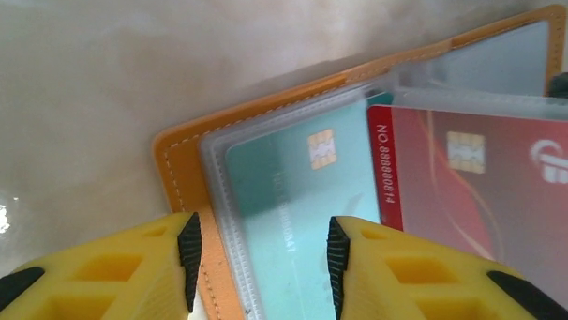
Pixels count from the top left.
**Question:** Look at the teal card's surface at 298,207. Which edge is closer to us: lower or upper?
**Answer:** Upper

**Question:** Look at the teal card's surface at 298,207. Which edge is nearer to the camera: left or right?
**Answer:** Left

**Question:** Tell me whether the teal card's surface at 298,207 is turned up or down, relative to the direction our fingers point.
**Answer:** Up

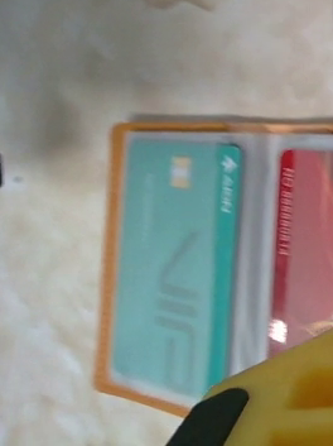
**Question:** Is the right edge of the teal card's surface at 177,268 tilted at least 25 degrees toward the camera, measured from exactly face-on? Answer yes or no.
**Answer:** Yes

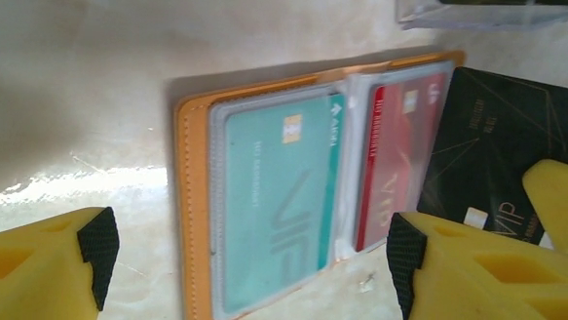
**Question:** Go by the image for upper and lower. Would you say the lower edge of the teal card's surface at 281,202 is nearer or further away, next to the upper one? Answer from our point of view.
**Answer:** Further away

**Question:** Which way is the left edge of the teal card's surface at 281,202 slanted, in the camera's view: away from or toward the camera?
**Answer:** Toward

